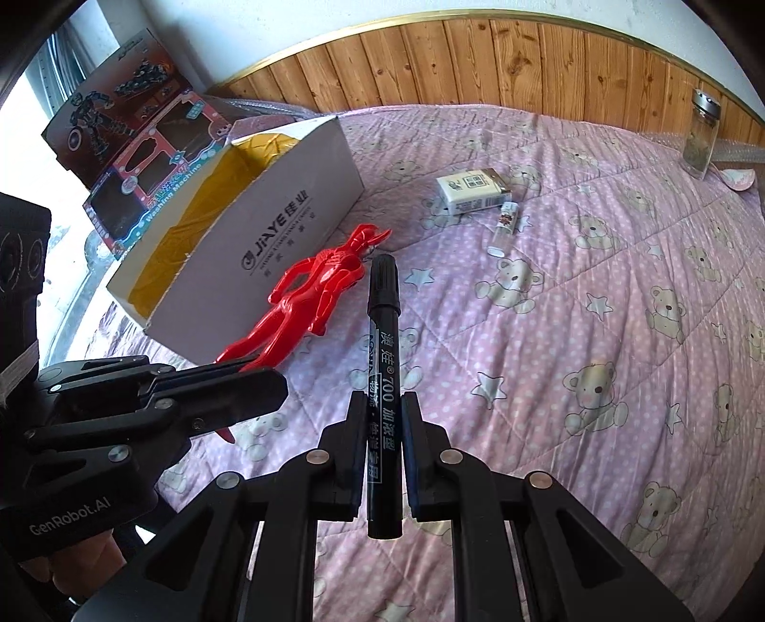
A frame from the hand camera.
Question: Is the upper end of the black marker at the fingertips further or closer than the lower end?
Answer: Further.

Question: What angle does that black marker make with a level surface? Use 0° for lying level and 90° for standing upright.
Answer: 1 deg.

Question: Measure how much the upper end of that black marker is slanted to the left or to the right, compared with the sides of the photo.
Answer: 0 deg.

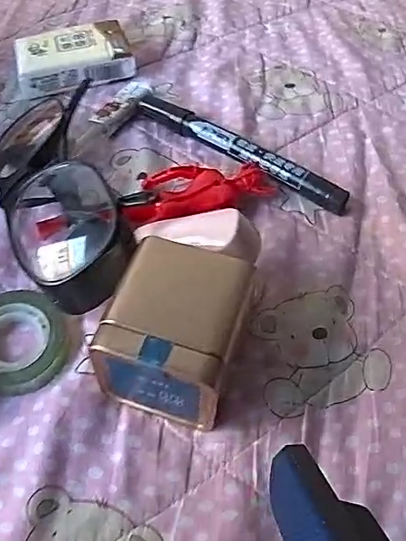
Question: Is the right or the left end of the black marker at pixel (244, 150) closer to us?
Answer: The right end.

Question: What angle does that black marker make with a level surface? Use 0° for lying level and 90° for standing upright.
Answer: 0 deg.

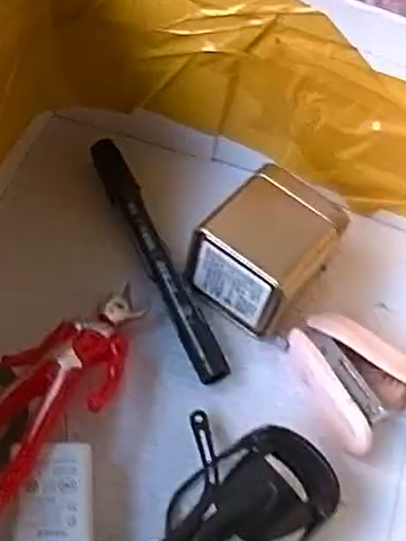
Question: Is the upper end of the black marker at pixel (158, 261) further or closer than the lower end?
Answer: Further.

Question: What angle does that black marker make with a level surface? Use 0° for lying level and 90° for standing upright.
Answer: 1 deg.

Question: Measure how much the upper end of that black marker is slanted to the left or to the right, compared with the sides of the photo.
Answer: 26 deg to the left.

